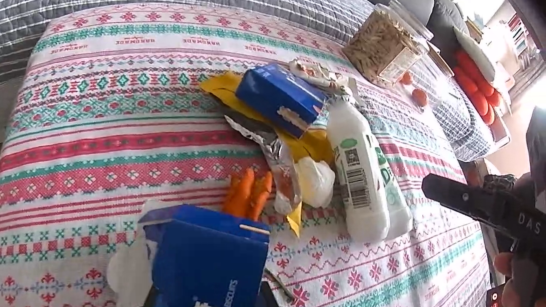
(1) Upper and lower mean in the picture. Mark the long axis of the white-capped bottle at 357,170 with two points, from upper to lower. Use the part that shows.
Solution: 337,98 and 368,243
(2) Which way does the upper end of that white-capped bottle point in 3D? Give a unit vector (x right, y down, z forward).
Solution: (-0.19, -0.95, 0.25)
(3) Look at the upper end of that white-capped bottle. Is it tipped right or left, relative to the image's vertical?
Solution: left
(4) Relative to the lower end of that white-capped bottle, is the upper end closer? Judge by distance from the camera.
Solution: no
